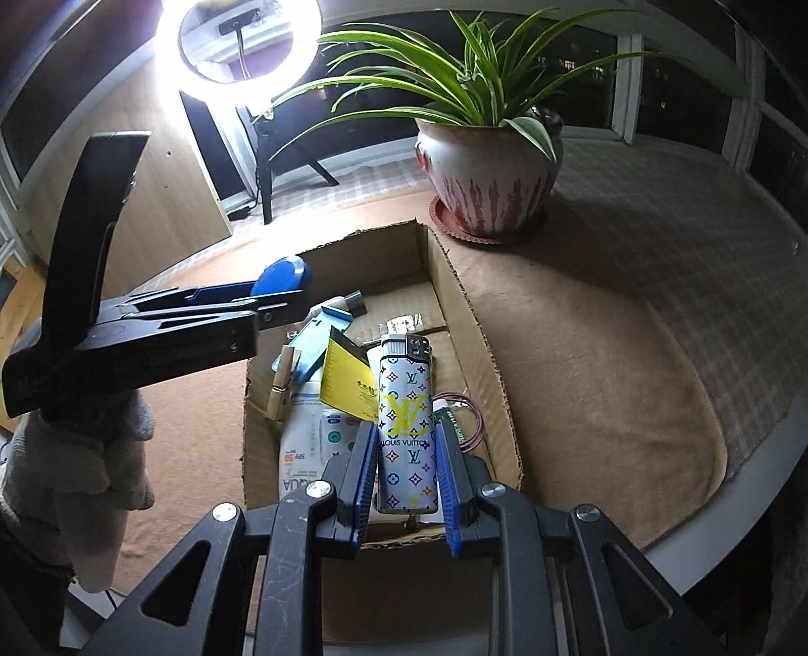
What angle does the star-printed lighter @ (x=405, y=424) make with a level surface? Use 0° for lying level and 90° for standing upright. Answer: 6 deg
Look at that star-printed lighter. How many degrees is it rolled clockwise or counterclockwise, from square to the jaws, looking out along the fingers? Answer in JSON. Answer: {"direction": "CCW", "degrees": 3}
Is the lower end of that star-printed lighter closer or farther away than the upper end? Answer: Closer
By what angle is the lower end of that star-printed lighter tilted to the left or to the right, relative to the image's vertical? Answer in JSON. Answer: {"direction": "right", "degrees": 2}
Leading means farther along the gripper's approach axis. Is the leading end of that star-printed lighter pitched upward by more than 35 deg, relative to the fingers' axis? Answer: Yes
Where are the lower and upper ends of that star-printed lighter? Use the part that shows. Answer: (x=408, y=514) and (x=402, y=334)
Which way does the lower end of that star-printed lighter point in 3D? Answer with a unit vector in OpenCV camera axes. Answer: (0.03, 0.86, -0.51)
